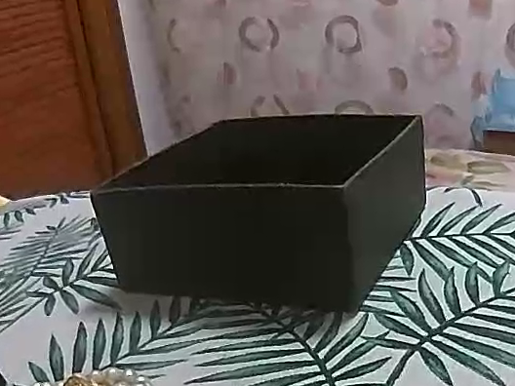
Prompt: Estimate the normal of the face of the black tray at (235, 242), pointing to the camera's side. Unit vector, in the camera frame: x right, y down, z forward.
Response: [-0.44, 0.38, -0.81]

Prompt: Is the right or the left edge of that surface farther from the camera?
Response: left

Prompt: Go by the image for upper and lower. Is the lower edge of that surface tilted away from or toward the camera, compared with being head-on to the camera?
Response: away

